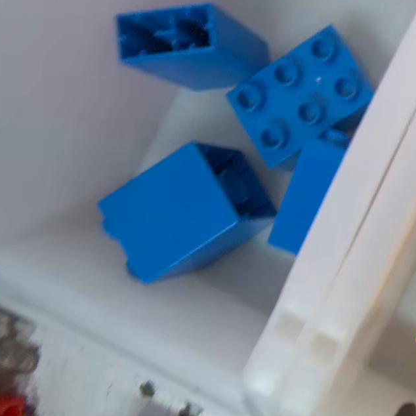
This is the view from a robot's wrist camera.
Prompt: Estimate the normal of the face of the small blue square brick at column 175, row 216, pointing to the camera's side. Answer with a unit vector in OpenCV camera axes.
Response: (-0.54, 0.02, -0.84)

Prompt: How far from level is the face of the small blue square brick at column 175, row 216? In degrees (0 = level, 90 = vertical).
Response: 1°

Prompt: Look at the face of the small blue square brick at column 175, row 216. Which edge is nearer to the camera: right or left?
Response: The right edge

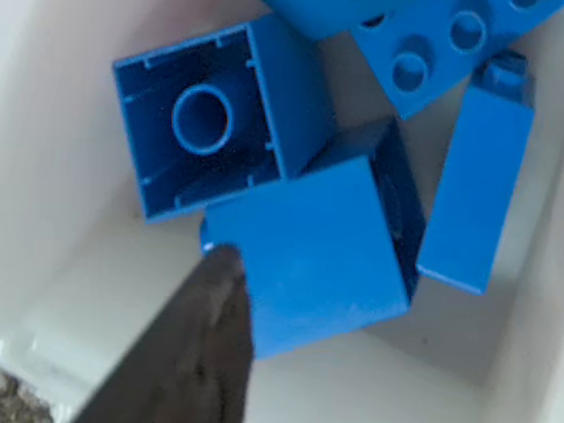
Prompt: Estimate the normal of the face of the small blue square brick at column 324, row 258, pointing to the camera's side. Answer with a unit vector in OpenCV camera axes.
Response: (-0.32, 0.32, -0.89)

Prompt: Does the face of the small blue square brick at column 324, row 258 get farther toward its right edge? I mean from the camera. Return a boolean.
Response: False

